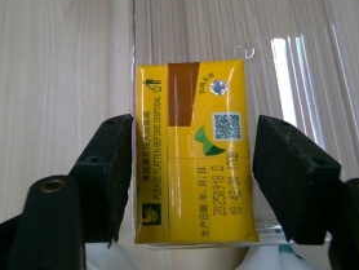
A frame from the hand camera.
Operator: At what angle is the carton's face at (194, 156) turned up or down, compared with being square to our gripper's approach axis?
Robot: 34° up
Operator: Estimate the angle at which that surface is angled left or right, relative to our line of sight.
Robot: 0°
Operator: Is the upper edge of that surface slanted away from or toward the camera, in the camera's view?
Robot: Away
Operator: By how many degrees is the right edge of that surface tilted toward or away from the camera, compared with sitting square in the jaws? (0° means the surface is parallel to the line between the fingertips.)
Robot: 6° toward
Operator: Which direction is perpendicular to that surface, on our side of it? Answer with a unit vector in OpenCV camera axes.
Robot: [-0.05, -0.22, -0.98]
